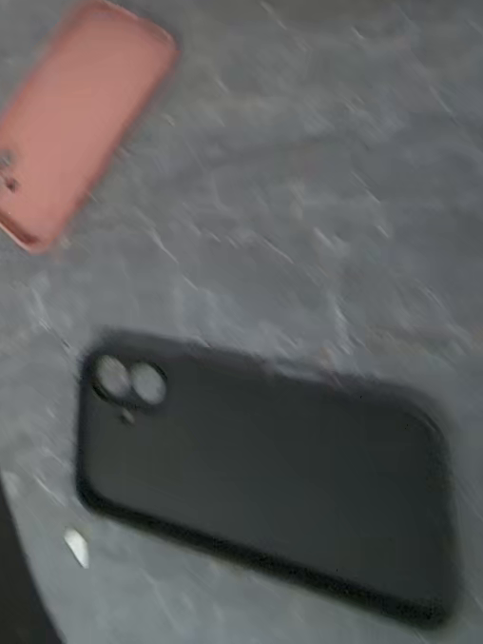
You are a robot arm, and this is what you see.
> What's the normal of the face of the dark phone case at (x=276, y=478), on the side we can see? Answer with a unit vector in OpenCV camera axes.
x=-0.18, y=-0.08, z=-0.98
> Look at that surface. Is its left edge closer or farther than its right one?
farther
